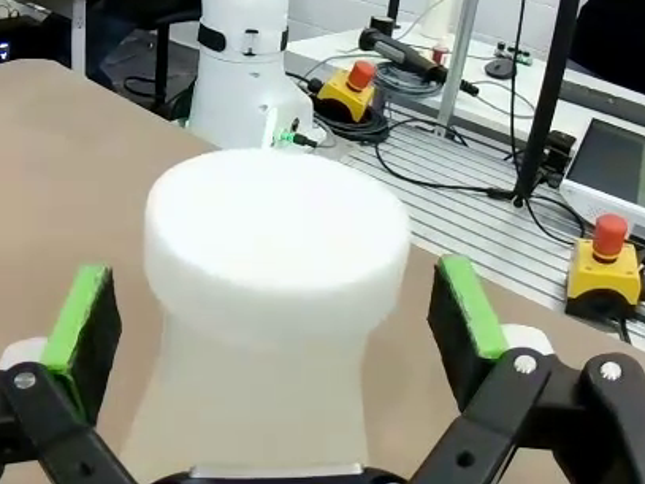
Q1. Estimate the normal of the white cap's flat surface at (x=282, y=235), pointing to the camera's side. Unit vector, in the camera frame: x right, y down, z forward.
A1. [0.13, -0.82, -0.55]

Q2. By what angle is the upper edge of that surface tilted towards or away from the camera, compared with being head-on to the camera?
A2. Away by 56 degrees

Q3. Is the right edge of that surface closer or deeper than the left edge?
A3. Deeper

